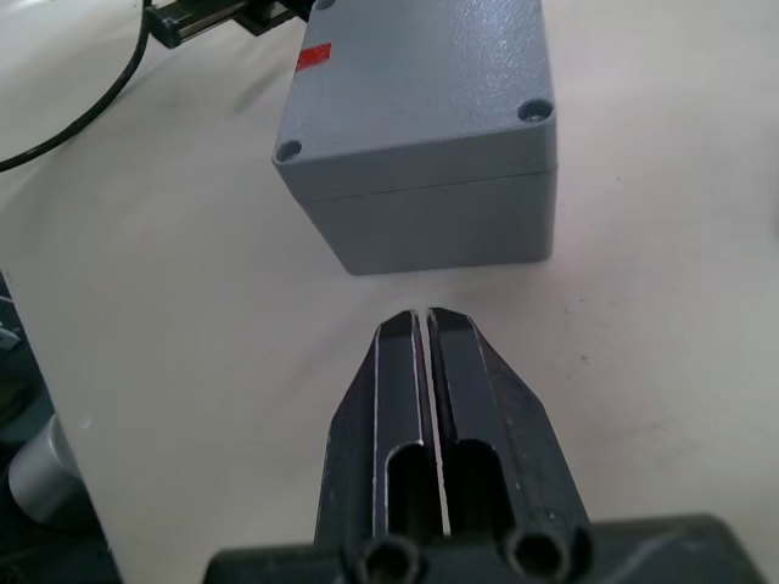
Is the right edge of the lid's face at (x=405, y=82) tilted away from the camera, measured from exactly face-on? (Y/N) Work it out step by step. Normal (right, down, forward): [-0.31, -0.49, -0.82]
Result: N
